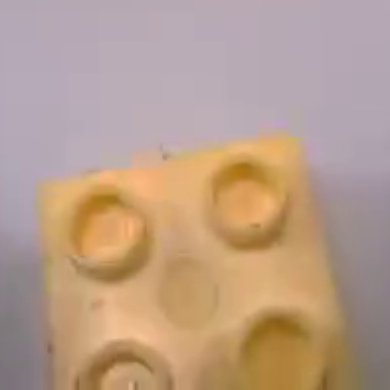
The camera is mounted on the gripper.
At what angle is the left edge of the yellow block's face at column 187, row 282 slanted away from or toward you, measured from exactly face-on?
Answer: Away from me by 6°
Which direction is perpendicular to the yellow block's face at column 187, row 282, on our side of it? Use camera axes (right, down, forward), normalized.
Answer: x=-0.09, y=-0.17, z=-0.98
